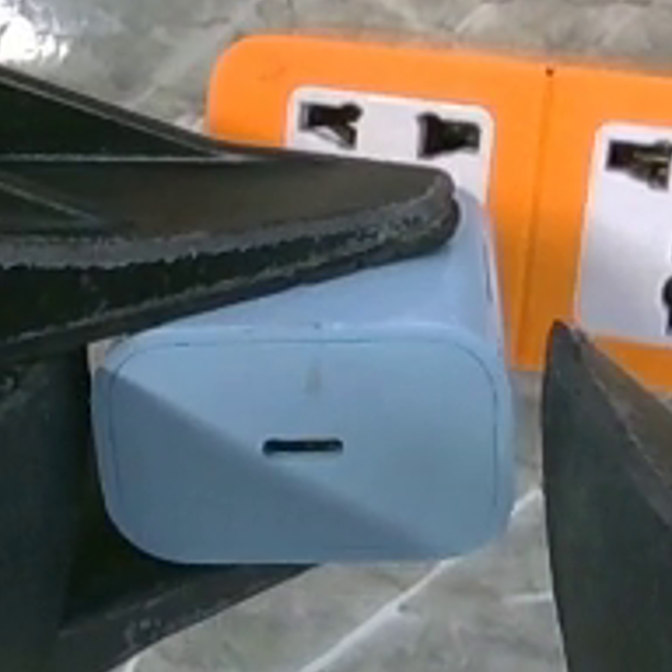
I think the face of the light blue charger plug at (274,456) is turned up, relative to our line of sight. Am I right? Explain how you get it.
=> Normal (right, down, forward): x=-0.03, y=0.37, z=-0.93
Result: no
